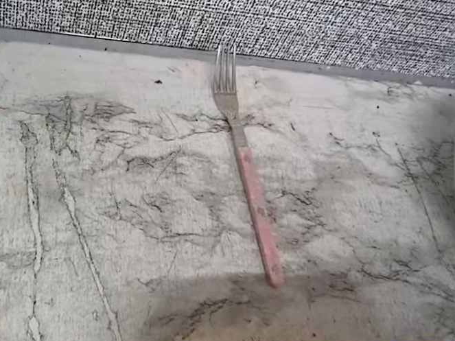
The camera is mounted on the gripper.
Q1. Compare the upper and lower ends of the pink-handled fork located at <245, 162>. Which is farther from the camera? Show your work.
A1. Ends: upper <214, 48>; lower <279, 287>
Axis, lower to upper (right, down, forward): x=-0.22, y=-0.91, z=0.36
Result: the upper end

